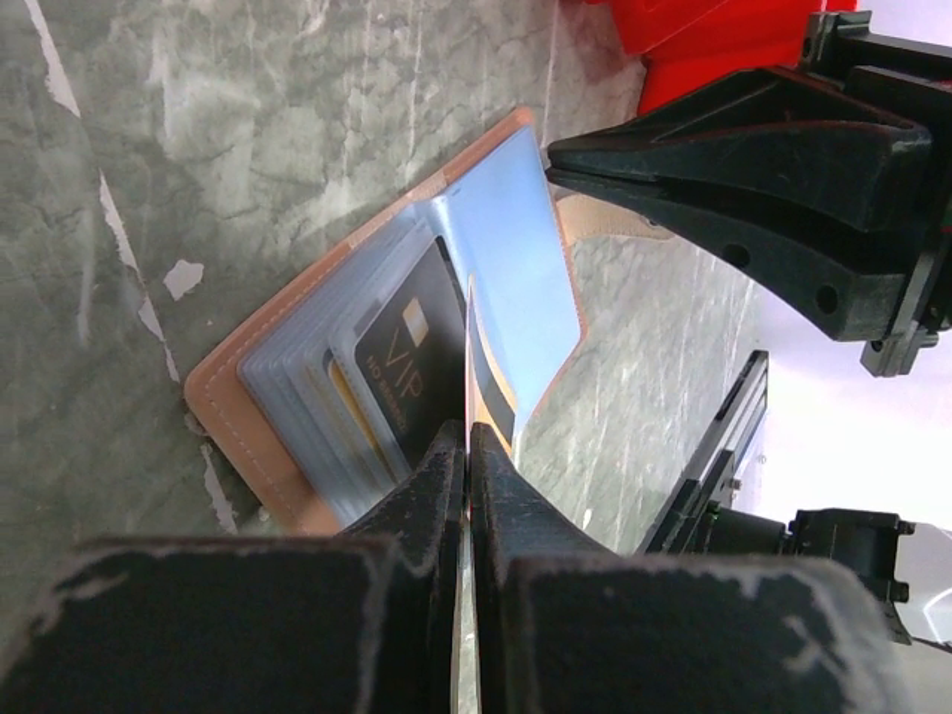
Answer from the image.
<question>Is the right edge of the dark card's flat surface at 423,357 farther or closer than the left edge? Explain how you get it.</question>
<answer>Normal (right, down, forward): (0.87, -0.06, -0.49)
Result: Farther.</answer>
